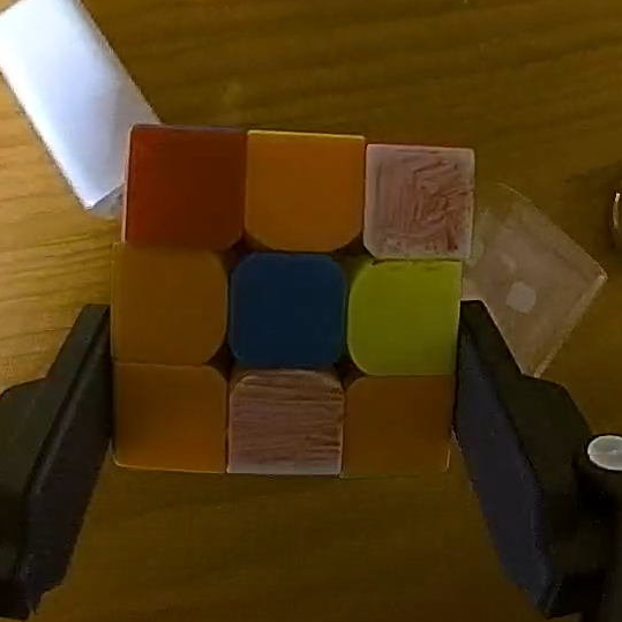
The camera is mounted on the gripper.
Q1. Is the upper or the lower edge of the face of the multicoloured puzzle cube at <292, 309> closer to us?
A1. the upper edge

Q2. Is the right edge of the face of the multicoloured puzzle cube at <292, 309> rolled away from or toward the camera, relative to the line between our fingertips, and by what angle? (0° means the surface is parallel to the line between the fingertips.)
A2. away from the camera by 2 deg

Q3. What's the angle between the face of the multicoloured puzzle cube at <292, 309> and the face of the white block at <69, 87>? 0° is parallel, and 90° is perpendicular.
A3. 7 deg

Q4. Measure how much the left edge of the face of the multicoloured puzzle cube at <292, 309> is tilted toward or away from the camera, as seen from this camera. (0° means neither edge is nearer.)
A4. toward the camera by 4 deg

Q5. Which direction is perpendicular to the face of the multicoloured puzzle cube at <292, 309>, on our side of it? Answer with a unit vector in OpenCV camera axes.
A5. [0.09, 0.21, -0.97]

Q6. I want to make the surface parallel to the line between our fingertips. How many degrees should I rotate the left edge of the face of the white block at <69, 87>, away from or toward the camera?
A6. turn it away from the camera by 3 deg

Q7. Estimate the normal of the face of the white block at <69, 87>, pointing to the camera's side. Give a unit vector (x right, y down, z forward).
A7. [0.11, 0.09, -0.99]

